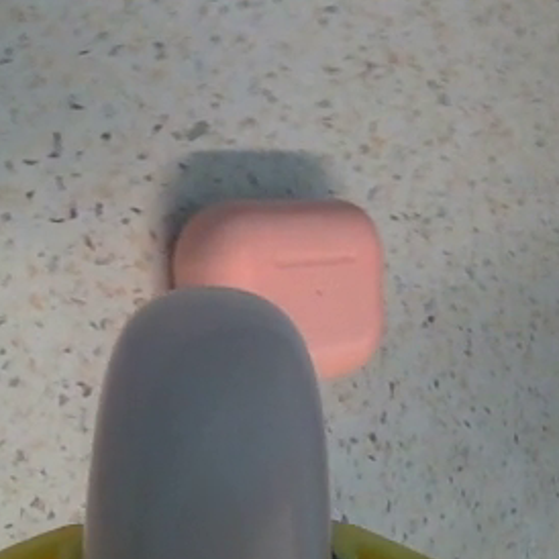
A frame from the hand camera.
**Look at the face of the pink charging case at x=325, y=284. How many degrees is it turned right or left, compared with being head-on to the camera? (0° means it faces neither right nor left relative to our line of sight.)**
right by 47°

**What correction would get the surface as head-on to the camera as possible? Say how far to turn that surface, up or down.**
turn it up by 3°

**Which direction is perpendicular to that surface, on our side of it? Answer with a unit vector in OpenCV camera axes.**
x=0.69, y=0.03, z=-0.72

